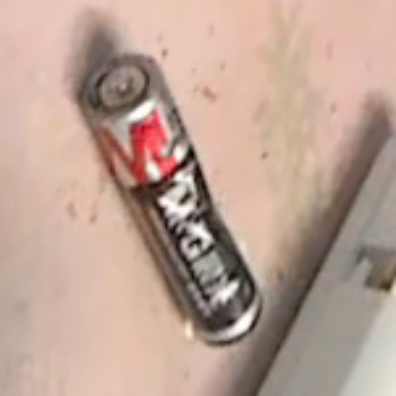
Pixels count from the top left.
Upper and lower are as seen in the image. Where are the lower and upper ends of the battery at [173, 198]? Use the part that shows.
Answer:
[238, 341] and [109, 60]
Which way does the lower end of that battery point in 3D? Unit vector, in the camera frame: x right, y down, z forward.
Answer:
[0.33, 0.65, 0.68]
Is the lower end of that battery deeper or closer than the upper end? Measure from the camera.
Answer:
deeper
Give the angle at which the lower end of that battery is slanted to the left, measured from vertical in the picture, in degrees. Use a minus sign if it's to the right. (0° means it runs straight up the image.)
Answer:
-25
